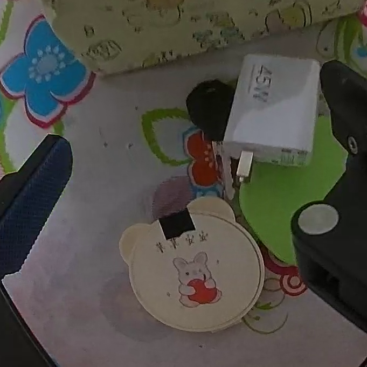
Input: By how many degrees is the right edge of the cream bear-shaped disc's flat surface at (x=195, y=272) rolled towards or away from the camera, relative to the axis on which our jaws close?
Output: towards the camera by 5°
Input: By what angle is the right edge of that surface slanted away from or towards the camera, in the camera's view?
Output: towards the camera by 7°
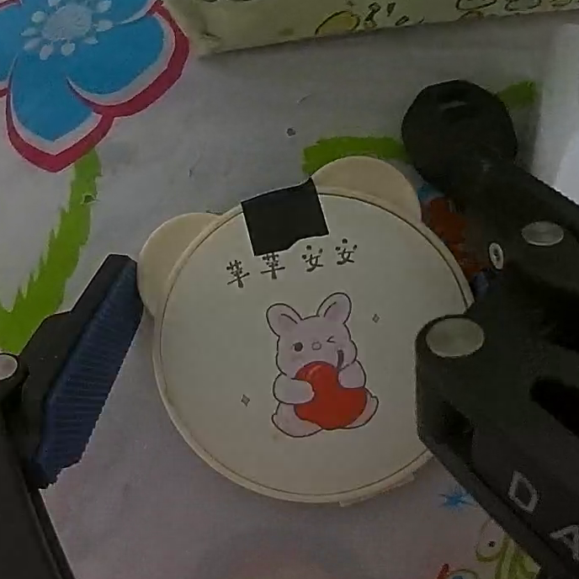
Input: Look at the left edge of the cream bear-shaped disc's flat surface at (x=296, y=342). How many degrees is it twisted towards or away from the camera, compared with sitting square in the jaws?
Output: away from the camera by 1°
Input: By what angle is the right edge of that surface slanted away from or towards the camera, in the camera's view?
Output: towards the camera by 1°
